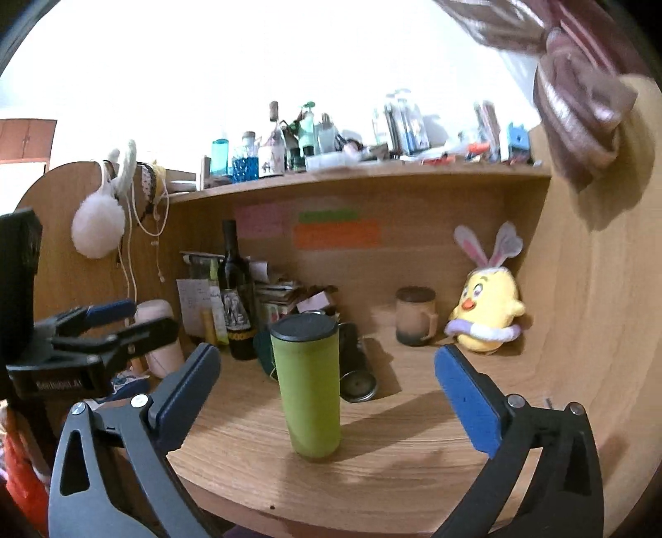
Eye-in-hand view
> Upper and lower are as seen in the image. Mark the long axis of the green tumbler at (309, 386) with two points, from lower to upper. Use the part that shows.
(318, 458) and (302, 313)
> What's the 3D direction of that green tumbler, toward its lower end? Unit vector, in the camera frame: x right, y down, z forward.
(0.05, 0.98, 0.16)
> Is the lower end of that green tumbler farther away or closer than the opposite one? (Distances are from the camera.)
Farther away
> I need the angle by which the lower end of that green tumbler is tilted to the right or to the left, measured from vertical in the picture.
Right by 6 deg
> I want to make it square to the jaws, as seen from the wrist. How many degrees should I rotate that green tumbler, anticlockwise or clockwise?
Turn it clockwise by 3 deg
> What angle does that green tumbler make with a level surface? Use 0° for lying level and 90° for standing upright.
89 deg
